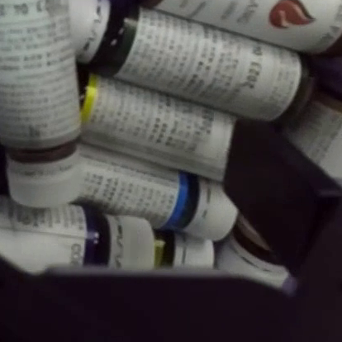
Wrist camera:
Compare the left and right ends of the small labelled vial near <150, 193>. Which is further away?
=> The right end.
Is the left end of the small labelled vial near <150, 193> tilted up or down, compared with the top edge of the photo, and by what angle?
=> Up by 16°.
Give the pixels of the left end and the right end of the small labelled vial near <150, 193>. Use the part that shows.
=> <71, 170> and <236, 218>
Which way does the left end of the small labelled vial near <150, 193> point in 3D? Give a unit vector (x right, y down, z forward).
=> [-0.87, -0.25, -0.44]
